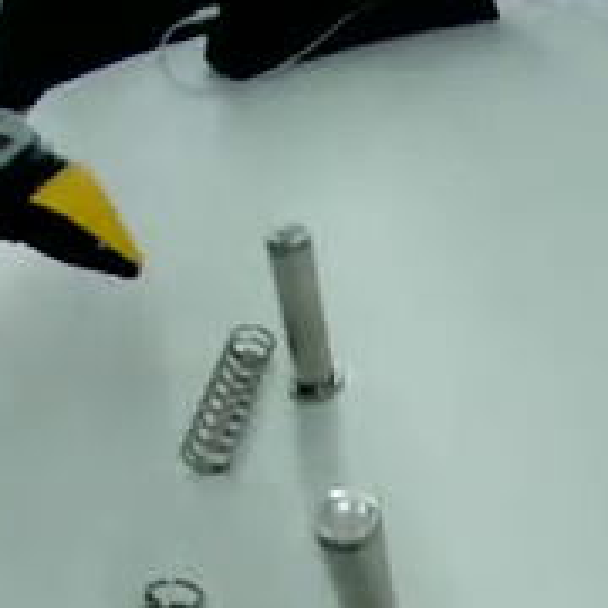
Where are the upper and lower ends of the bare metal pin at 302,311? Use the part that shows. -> 286,225 and 321,398
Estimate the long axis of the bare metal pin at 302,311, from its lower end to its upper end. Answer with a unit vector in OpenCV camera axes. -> [-0.17, -0.78, -0.60]
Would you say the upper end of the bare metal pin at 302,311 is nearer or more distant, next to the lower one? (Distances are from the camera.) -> Nearer
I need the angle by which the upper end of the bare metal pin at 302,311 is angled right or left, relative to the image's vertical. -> Left by 11°
